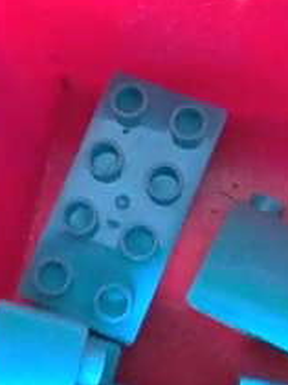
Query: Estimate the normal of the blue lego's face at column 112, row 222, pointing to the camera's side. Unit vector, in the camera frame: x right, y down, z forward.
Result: x=-0.01, y=-0.17, z=-0.98
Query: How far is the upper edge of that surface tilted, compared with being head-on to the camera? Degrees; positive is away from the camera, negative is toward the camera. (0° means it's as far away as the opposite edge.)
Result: 8
